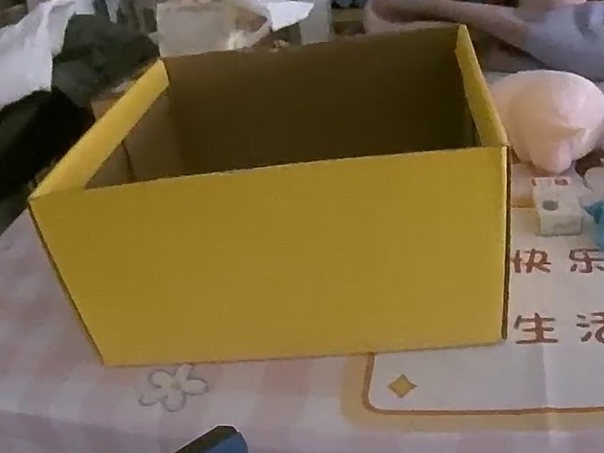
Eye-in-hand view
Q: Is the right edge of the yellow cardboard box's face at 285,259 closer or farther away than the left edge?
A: closer
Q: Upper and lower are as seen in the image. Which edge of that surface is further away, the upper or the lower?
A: the lower edge
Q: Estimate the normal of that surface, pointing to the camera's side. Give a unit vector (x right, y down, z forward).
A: (-0.11, 0.53, -0.84)
